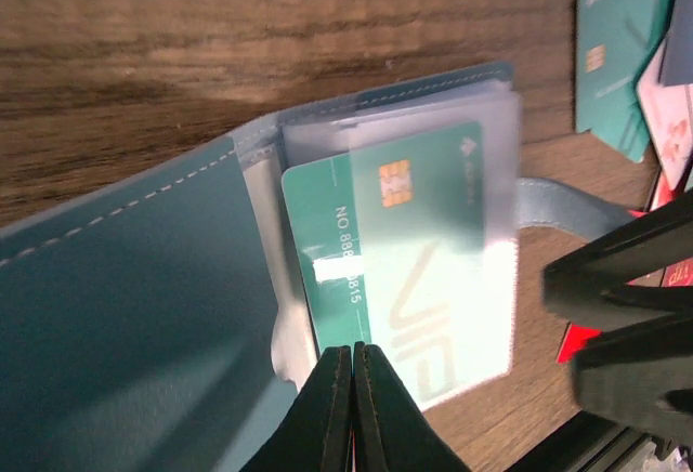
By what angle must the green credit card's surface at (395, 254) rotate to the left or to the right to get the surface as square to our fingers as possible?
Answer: turn it left by 26 degrees
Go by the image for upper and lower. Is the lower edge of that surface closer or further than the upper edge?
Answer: further
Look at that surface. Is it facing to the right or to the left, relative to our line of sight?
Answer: right
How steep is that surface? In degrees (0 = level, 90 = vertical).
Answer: 7 degrees
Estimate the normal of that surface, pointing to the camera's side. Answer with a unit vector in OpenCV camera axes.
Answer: (0.42, 0.34, -0.84)
